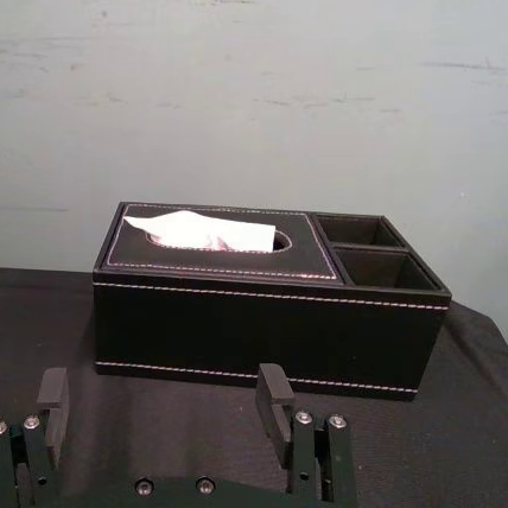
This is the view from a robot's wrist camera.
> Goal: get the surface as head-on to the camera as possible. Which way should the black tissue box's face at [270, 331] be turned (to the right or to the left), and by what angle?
Turn it left by 8°.
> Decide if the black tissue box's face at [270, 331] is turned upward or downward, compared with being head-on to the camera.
Down.
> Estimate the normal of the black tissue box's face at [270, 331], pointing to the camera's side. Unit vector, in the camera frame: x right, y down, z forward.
x=0.10, y=0.49, z=-0.87
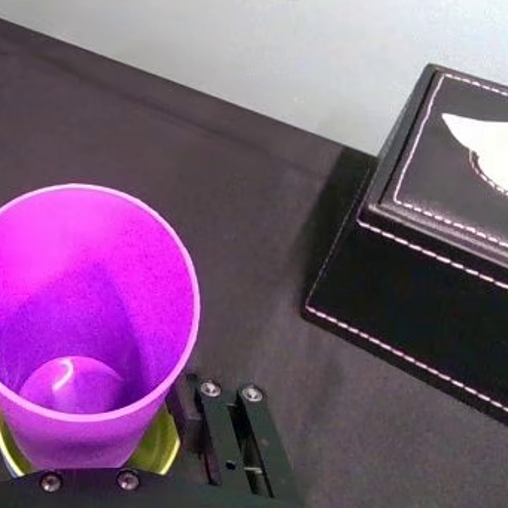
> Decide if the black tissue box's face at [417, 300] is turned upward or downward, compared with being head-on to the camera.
Down.
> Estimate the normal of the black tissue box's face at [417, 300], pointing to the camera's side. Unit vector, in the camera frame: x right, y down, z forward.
x=-0.37, y=0.68, z=-0.63
